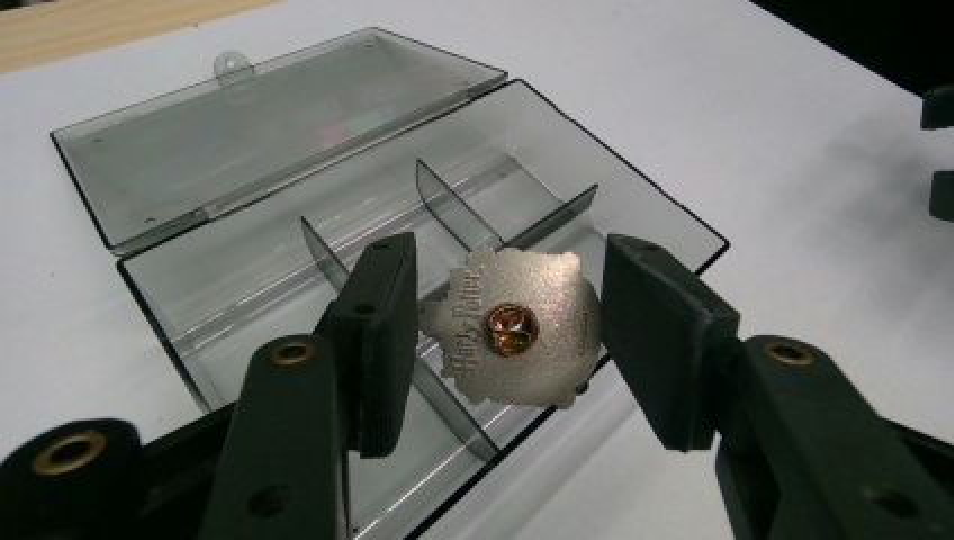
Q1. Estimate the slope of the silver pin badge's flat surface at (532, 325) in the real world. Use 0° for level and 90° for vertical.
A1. 33°

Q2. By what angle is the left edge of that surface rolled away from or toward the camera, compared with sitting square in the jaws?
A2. 4° away

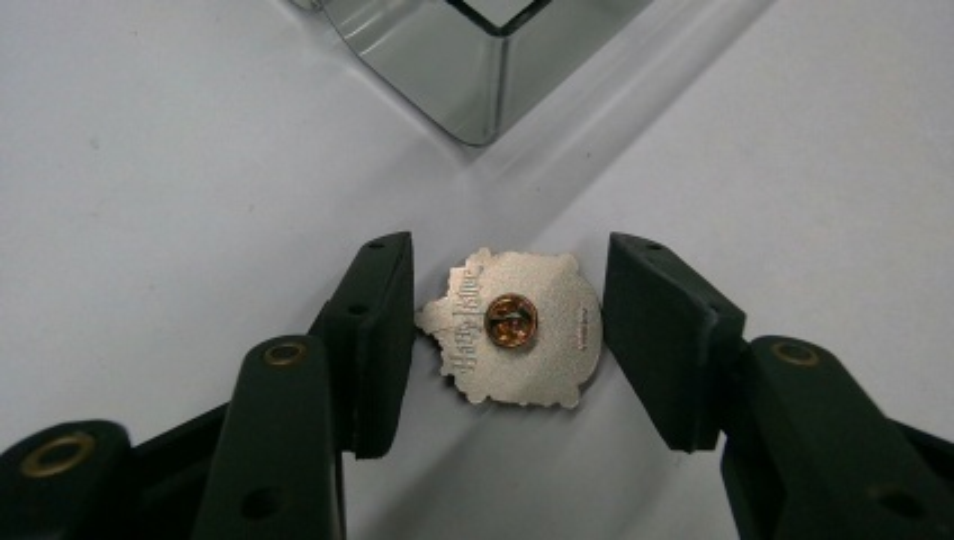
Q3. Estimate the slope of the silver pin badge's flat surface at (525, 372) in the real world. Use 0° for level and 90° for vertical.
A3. 3°

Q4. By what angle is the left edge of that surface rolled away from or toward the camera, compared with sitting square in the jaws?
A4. 0°

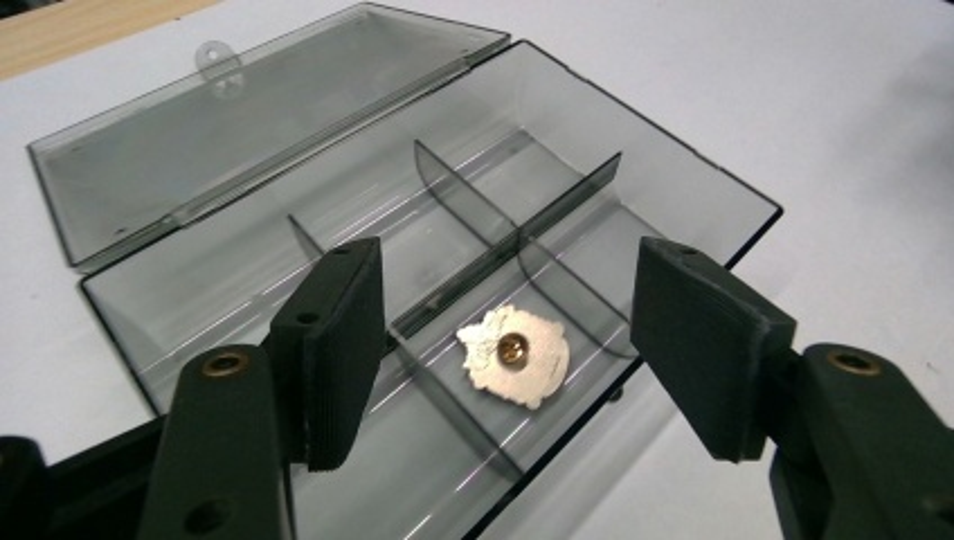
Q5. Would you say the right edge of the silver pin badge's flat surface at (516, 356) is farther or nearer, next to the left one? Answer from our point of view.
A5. farther

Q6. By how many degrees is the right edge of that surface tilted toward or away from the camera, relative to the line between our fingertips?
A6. 4° away

